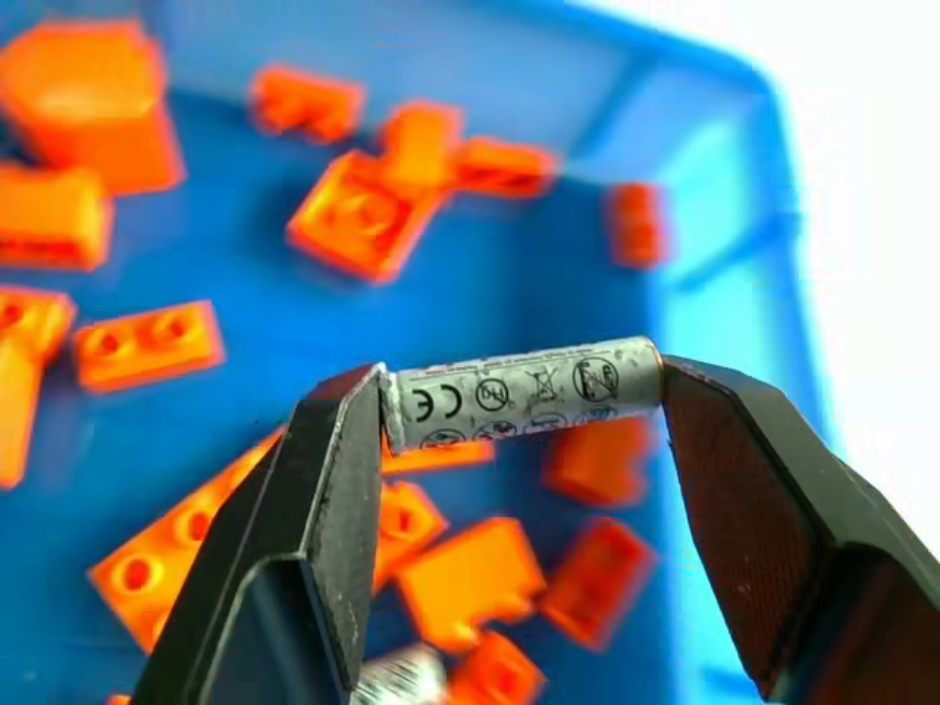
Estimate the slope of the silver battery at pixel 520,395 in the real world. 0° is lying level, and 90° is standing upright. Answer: 16°
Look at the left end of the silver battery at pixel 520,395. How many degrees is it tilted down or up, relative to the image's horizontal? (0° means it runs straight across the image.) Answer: 9° down
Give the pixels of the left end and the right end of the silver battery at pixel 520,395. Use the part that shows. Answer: 384,415 and 662,373
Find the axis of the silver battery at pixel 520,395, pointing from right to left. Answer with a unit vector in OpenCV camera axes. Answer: [-0.99, 0.15, -0.05]
